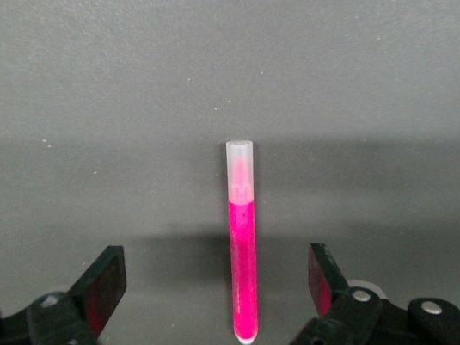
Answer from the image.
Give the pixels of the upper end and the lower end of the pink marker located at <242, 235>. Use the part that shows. <239, 141> and <245, 343>
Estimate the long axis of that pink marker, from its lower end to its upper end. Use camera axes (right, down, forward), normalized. [-0.03, -0.96, -0.27]
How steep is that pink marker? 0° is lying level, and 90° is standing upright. 1°.
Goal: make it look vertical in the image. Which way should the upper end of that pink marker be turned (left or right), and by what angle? Turn it 2° right.
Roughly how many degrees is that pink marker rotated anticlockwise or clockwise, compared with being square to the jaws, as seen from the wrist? 1° anticlockwise.
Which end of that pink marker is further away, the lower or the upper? The lower end.
